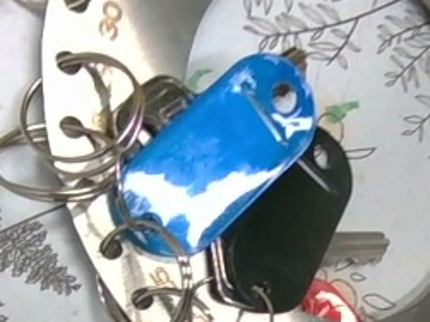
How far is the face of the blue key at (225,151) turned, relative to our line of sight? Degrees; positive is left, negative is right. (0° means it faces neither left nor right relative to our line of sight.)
-19
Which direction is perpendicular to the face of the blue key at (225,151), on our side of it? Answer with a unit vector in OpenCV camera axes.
x=0.31, y=-0.13, z=-0.94
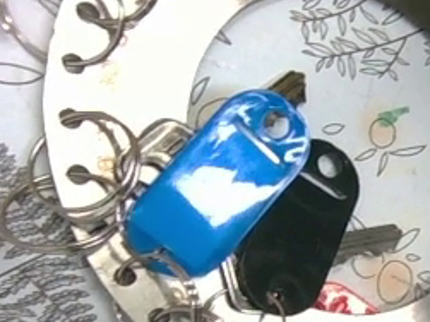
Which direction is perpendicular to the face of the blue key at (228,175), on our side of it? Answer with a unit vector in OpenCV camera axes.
x=0.21, y=-0.10, z=-0.97
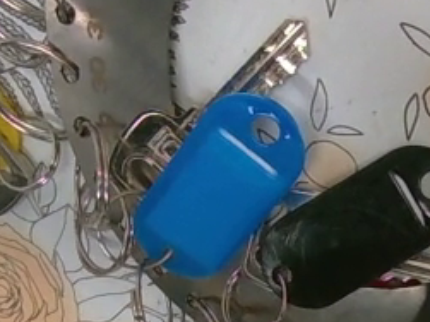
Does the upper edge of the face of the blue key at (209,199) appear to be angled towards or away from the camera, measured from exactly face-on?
Towards.
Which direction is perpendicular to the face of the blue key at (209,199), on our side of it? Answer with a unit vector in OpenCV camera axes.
x=-0.38, y=0.26, z=-0.89
